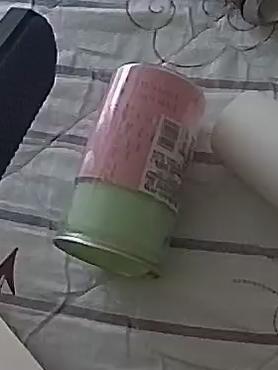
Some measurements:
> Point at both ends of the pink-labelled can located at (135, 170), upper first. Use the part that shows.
(165, 69) and (107, 270)
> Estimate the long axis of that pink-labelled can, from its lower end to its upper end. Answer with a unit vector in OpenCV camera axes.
x=0.27, y=-0.92, z=0.27
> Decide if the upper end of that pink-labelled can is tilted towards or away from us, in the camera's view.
away
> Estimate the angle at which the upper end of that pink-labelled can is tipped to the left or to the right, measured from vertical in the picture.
16° right
